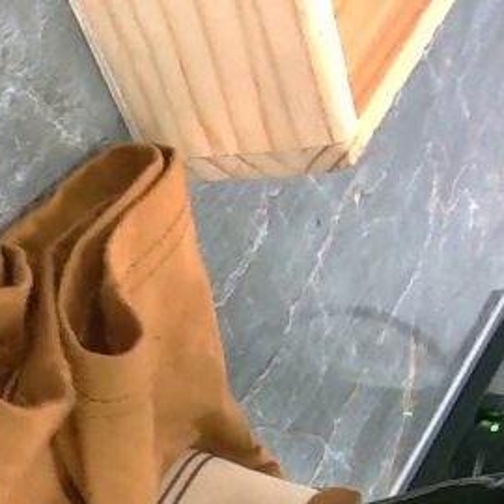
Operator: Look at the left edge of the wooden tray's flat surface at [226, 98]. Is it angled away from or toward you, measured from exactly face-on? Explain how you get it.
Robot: Normal (right, down, forward): x=-0.39, y=0.67, z=-0.63
Result: away
